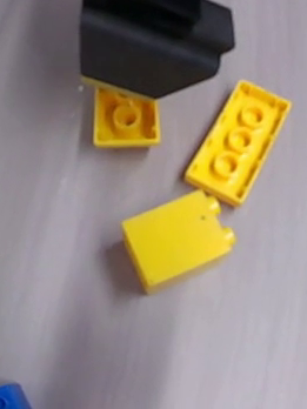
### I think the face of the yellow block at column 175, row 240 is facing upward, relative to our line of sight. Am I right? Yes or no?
Yes.

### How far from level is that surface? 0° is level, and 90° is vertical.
2 degrees.

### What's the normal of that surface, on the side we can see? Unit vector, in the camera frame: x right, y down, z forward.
[0.04, -0.30, -0.95]

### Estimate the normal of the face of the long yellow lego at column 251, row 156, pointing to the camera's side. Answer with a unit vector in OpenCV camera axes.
[0.05, -0.28, -0.96]

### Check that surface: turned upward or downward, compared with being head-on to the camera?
Up.

